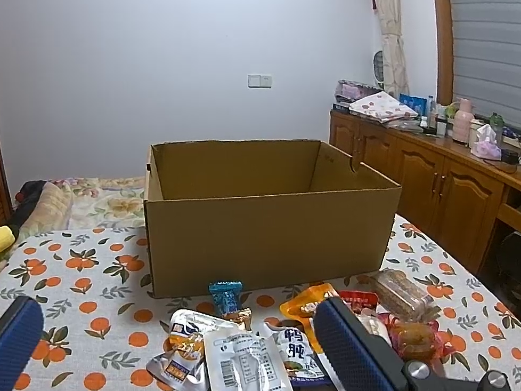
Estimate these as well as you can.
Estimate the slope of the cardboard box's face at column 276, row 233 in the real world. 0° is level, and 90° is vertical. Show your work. Normal (right, down, forward): (0.29, 0.42, -0.86)
Up: (0.07, -0.93, -0.37)
Result: 87°
